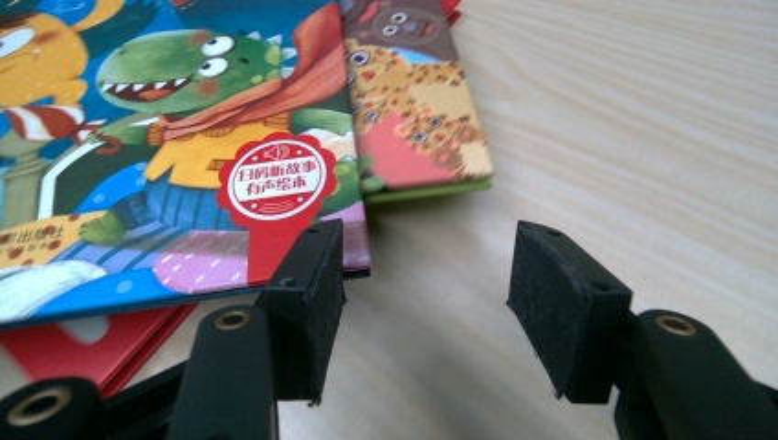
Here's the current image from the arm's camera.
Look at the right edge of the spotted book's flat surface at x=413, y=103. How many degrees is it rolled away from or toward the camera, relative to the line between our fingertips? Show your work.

Normal (right, down, forward): (-0.06, -0.49, -0.87)
Line between the fingertips: (1.00, 0.01, 0.01)
Result: toward the camera by 4°

